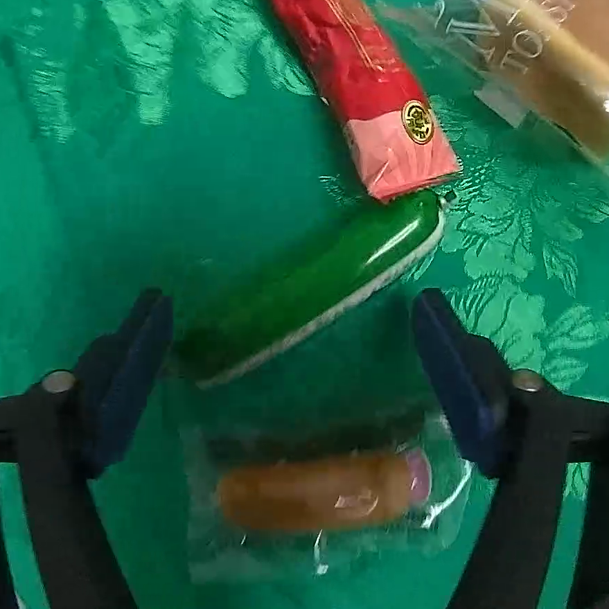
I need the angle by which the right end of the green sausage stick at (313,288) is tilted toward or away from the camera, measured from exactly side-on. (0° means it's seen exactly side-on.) Toward the camera by 4 degrees.
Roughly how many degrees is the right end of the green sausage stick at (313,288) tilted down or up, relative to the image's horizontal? Up by 33 degrees.
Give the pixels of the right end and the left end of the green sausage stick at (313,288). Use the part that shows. (441,198) and (181,369)
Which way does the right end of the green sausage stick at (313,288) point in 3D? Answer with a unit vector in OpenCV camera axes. [0.83, -0.55, -0.10]
